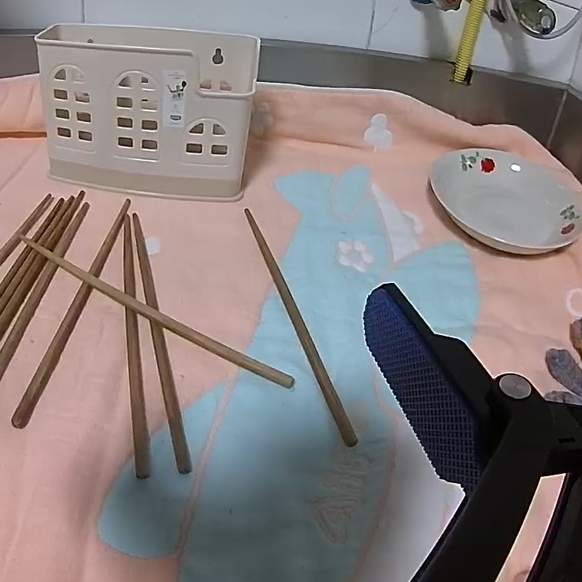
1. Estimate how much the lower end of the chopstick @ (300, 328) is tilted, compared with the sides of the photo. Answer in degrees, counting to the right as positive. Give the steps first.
Ends: lower (352, 446); upper (245, 209)
Result: 24
